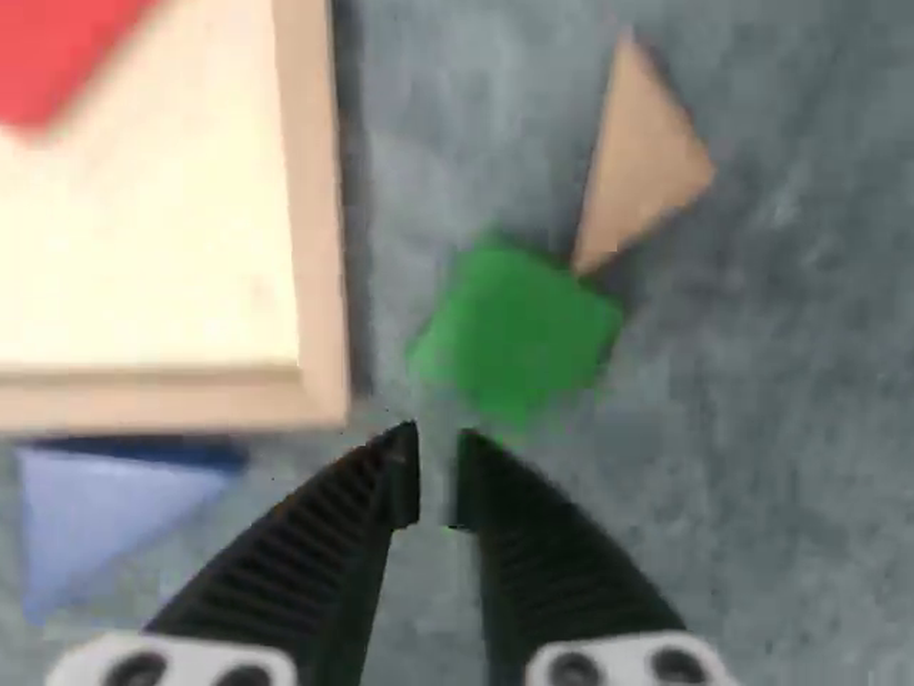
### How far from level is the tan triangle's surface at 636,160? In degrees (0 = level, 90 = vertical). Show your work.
Normal (right, down, forward): (-0.01, 0.22, -0.97)
Up: (0.02, 0.27, -0.96)
Result: 3 deg

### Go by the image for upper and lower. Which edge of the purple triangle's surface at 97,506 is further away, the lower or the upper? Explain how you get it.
Normal (right, down, forward): (0.01, 0.37, -0.93)
Result: the lower edge

